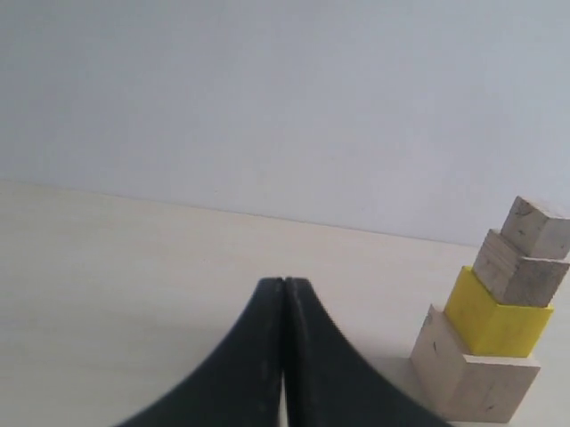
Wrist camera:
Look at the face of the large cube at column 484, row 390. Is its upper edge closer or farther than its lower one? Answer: closer
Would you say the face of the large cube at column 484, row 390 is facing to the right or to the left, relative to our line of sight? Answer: to the right
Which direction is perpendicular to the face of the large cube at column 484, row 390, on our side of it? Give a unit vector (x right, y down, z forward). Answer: (0.10, 0.48, -0.87)
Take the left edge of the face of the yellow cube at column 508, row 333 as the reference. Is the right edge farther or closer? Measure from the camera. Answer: farther
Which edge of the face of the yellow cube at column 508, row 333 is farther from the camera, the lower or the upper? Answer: the lower edge
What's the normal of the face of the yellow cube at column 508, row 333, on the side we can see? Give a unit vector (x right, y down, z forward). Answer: (0.10, 0.49, -0.87)
